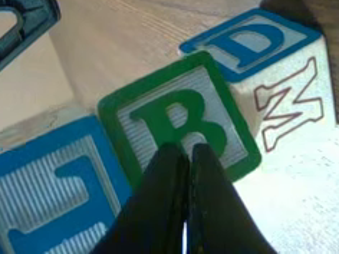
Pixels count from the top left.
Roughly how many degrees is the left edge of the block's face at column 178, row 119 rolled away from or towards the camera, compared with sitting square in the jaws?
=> 17° towards
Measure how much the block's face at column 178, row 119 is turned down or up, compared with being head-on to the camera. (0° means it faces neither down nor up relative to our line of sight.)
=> 3° up
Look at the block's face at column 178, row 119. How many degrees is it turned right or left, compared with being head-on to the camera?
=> 16° right
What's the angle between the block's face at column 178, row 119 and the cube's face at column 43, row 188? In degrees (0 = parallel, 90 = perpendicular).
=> 4°
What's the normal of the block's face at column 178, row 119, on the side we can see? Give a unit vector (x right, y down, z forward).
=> [0.26, -0.04, -0.97]
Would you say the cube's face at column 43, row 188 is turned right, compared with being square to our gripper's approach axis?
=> yes
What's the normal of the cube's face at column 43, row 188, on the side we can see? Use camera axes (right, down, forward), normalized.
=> [0.18, -0.03, -0.98]
